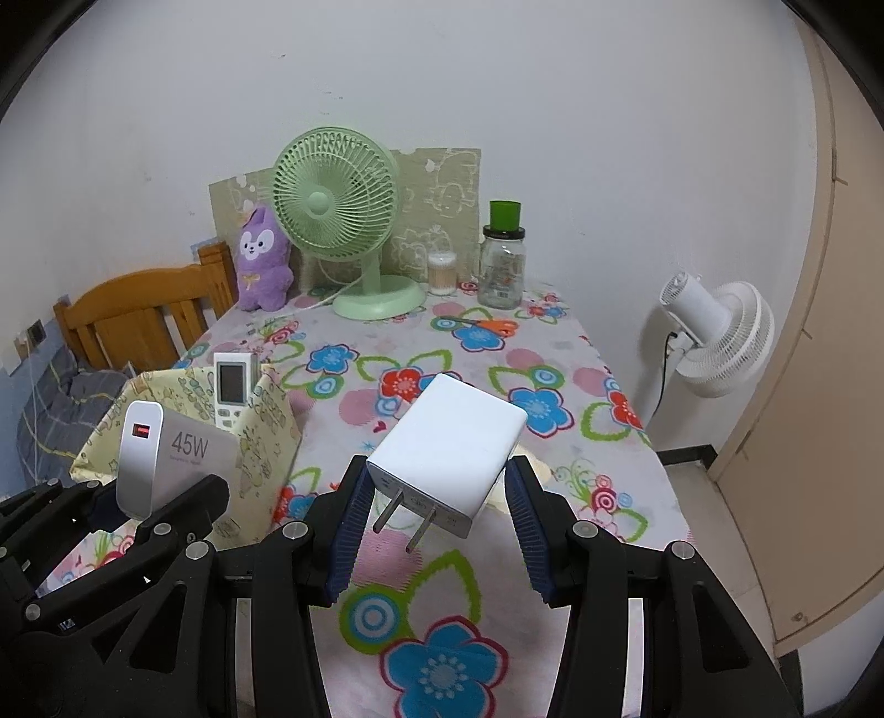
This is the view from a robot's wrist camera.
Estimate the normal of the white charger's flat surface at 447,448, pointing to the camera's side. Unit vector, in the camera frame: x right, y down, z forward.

(0.02, -0.68, -0.73)

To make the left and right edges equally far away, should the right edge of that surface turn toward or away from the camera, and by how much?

turn it toward the camera by 2°

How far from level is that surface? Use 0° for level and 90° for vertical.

14°

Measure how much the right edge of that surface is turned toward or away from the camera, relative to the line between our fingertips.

0°

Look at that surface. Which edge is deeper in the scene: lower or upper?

upper

